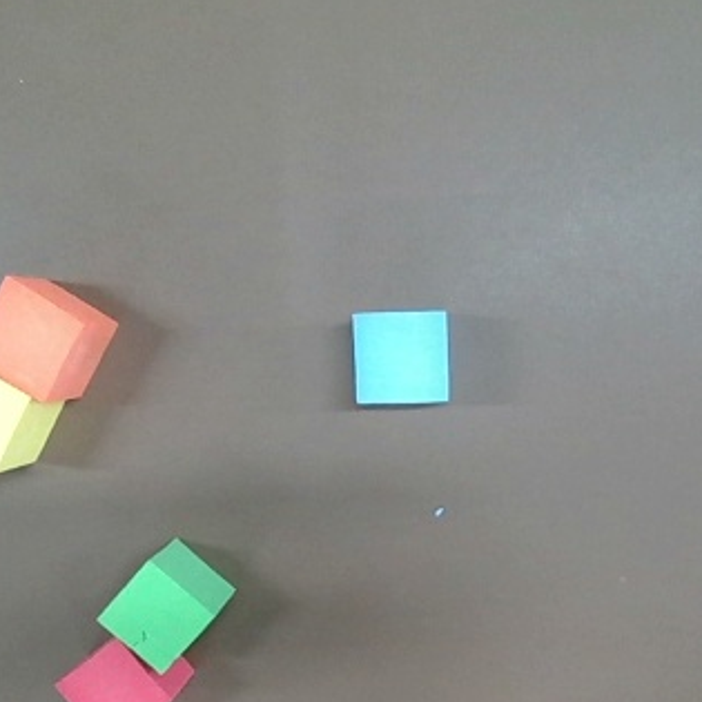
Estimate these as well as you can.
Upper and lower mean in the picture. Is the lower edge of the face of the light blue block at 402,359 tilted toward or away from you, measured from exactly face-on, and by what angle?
0°
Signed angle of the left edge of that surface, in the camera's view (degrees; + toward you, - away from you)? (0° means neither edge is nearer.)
-3
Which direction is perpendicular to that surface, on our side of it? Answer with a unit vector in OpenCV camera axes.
x=-0.12, y=-0.01, z=-0.99
